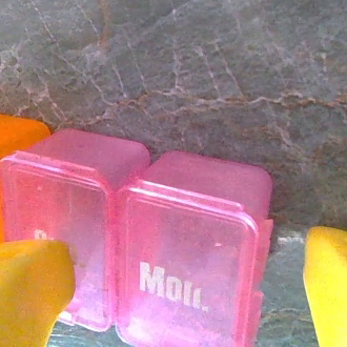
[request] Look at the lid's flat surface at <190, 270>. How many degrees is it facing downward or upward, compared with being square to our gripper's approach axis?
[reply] Up by 8°
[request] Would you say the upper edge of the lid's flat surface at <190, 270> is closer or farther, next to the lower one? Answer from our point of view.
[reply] Closer
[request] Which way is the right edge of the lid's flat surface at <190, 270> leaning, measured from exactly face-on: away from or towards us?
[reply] Towards
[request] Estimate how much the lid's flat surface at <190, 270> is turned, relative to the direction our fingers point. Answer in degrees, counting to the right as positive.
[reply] -19
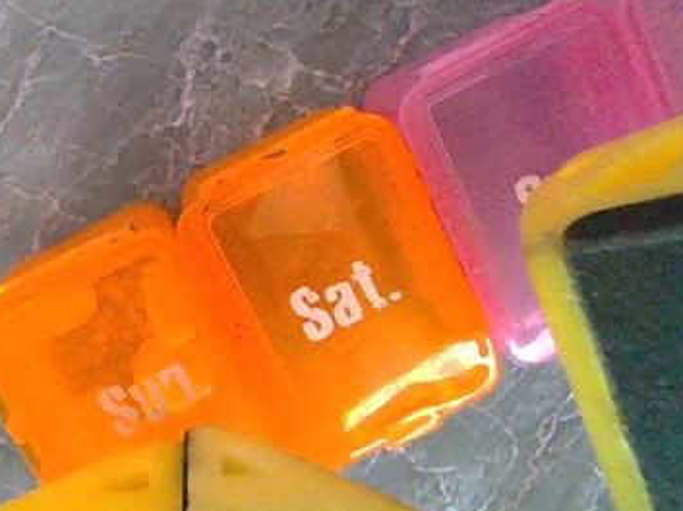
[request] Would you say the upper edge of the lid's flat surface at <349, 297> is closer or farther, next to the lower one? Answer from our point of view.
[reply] Closer
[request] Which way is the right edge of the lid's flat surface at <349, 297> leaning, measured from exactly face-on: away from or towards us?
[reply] Away
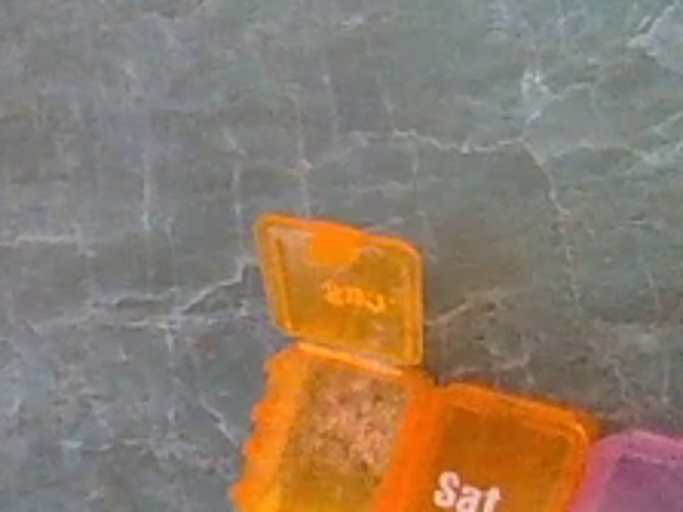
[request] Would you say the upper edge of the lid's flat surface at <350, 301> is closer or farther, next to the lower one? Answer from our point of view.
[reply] Closer
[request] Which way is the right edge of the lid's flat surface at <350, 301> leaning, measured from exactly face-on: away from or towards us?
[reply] Towards
